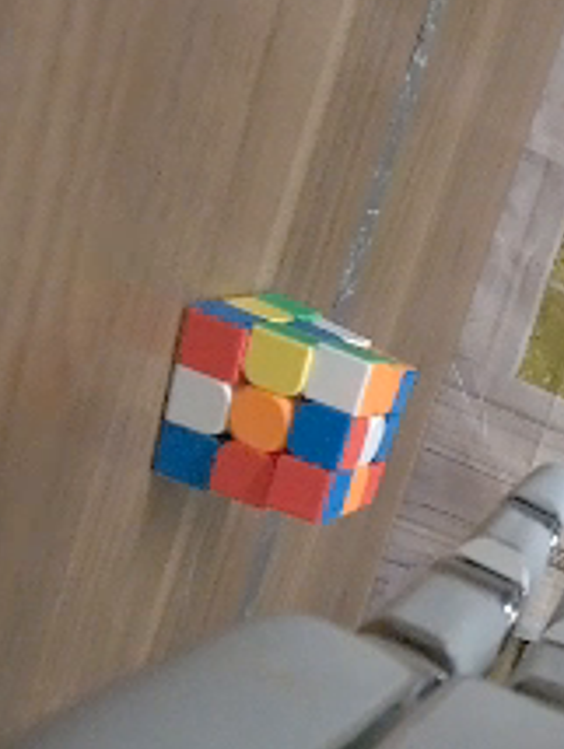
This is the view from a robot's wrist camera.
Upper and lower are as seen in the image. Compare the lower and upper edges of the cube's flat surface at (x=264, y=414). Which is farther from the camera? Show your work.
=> Normal (right, down, forward): [-0.39, 0.09, -0.92]
Result: The lower edge.
